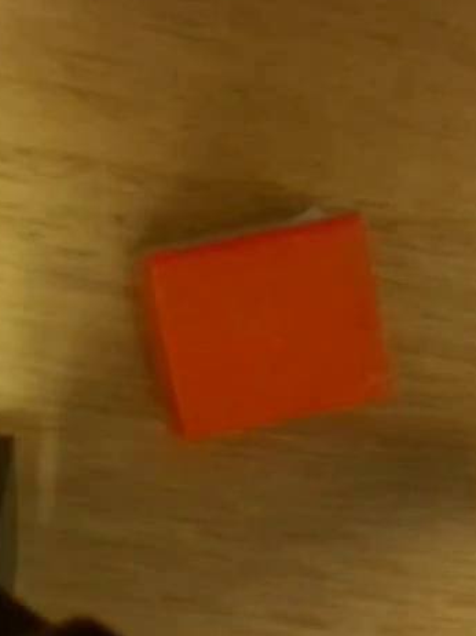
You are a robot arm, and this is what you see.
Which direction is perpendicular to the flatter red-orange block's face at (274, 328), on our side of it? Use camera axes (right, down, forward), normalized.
x=0.21, y=0.06, z=-0.98
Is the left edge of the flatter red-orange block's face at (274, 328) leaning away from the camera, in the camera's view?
no
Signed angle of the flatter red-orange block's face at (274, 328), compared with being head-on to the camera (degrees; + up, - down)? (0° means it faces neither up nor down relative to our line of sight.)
-4
